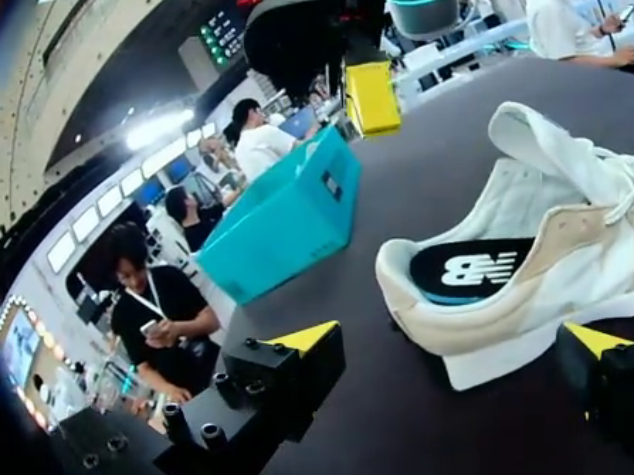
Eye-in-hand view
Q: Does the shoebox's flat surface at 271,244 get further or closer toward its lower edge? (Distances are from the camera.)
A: Further
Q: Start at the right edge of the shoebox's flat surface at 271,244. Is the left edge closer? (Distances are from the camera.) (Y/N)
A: N
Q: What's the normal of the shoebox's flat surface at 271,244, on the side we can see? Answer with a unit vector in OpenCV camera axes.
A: (-0.14, 0.57, -0.81)
